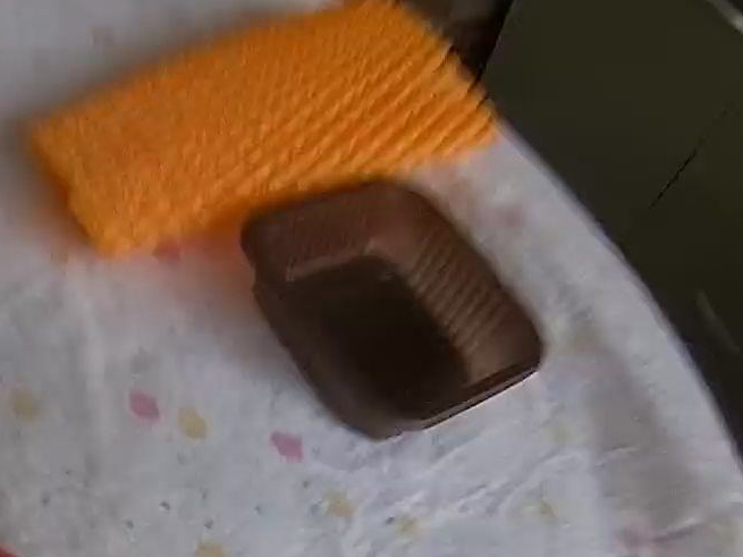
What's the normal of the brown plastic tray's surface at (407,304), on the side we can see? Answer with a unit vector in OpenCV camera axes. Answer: [0.24, -0.59, -0.77]
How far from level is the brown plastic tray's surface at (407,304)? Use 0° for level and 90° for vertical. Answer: 7°
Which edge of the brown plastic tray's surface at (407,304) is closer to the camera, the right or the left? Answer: the left edge
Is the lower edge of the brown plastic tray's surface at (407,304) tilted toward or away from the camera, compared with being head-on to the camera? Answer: toward the camera
